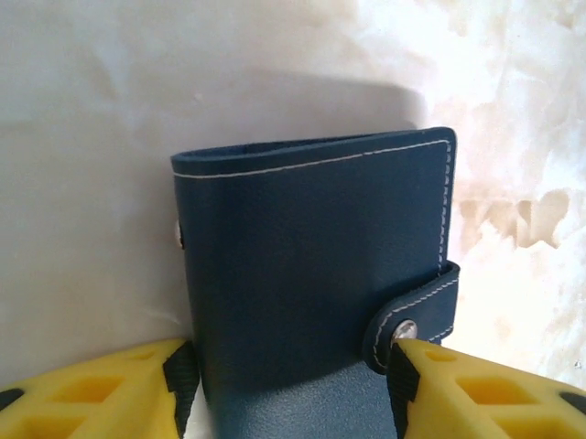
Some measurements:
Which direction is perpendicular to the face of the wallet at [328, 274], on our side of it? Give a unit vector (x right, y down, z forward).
[0.49, 0.24, -0.83]
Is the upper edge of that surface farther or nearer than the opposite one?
Nearer.
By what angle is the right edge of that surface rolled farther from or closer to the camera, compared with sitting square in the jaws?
29° farther.
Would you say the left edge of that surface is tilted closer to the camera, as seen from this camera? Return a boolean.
True
